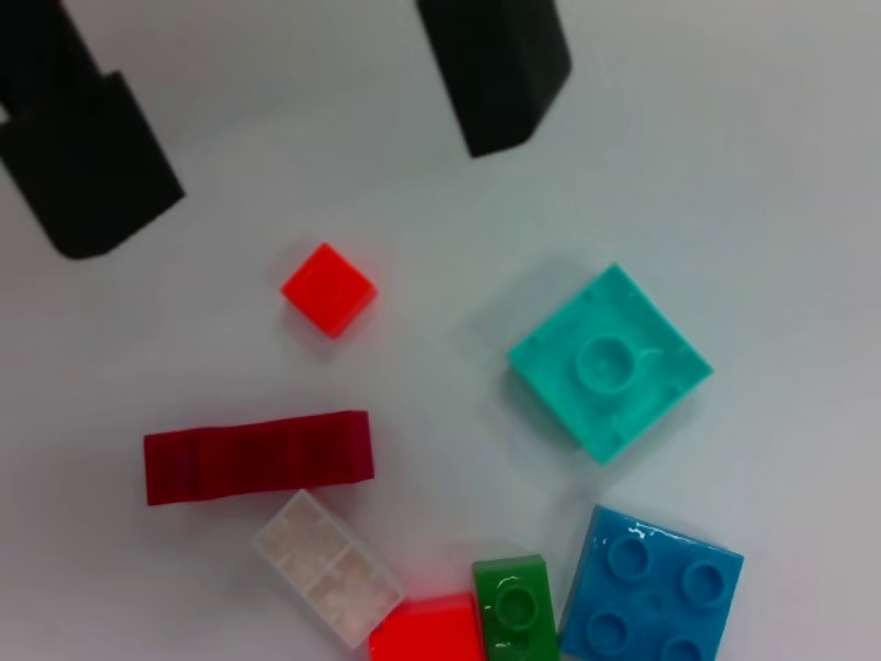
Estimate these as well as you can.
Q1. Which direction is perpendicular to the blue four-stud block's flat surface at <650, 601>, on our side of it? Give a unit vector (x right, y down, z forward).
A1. x=-0.09, y=-0.13, z=-0.99

